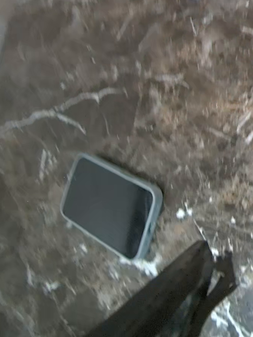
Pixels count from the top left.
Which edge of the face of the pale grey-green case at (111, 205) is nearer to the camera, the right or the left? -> right
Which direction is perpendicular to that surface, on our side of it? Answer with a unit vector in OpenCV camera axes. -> [-0.84, -0.02, -0.54]
